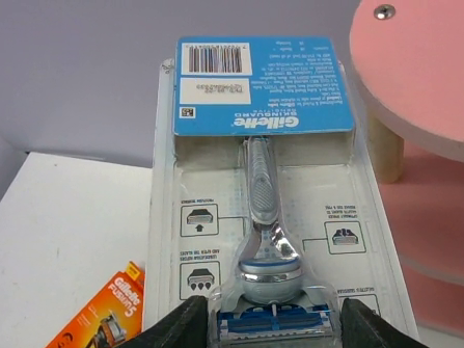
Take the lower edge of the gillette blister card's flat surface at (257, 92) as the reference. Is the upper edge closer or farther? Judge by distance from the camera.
Farther.
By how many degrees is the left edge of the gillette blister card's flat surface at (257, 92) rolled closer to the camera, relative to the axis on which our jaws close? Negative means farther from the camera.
2
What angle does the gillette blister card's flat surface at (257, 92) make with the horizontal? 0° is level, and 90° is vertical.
18°.
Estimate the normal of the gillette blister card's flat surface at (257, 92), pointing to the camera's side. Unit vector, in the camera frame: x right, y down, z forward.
(-0.04, -0.65, -0.76)
